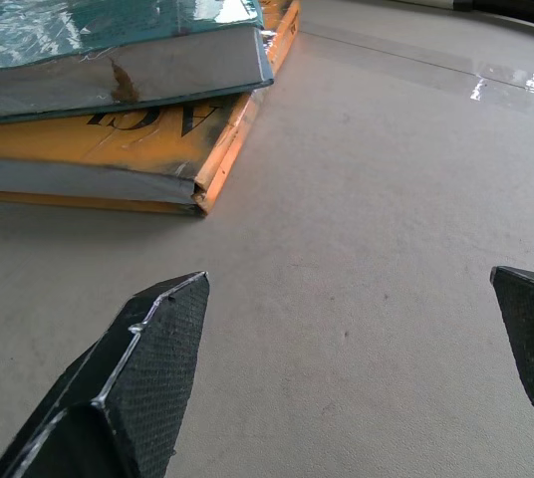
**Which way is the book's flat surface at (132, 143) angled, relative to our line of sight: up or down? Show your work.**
Normal (right, down, forward): [-0.08, -0.67, -0.74]
Result: up

